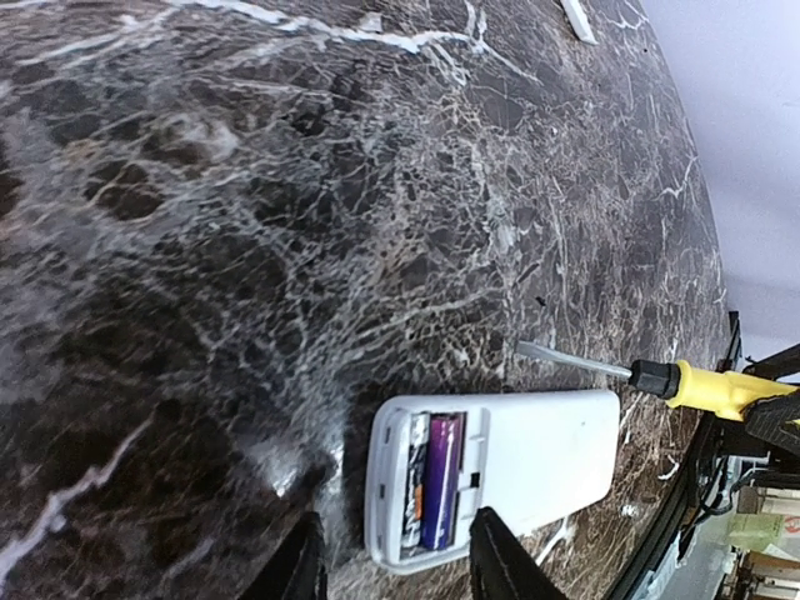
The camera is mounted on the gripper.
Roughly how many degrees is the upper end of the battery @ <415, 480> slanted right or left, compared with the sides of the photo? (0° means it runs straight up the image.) Right by 5 degrees.
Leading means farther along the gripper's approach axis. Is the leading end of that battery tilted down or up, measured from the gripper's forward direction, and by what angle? Up by 58 degrees.
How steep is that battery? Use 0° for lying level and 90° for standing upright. 1 degree.
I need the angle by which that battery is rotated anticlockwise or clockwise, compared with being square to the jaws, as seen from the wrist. Clockwise by 6 degrees.
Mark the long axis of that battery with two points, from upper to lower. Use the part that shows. <421, 412> and <409, 547>
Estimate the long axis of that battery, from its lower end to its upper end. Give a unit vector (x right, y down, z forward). (0.07, -0.99, 0.15)
